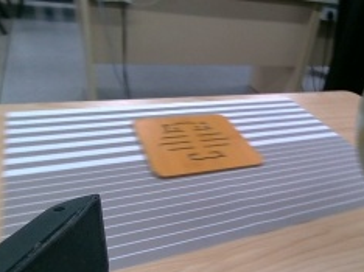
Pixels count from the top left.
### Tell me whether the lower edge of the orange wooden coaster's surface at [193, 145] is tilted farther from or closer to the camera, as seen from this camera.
Closer to the camera

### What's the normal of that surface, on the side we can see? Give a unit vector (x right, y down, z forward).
[0.06, -0.87, -0.49]

